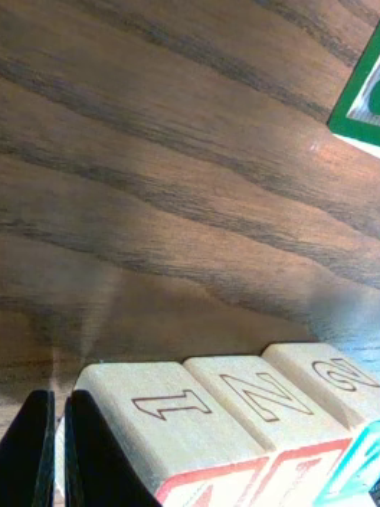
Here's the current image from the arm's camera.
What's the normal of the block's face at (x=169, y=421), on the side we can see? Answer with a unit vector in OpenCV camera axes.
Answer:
(0.33, -0.91, -0.26)
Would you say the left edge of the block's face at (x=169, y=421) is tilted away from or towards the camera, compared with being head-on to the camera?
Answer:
Towards the camera.
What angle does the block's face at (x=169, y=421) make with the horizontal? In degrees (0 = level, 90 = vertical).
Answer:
88°.
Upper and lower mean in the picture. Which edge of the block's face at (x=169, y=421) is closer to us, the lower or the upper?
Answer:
The lower edge.
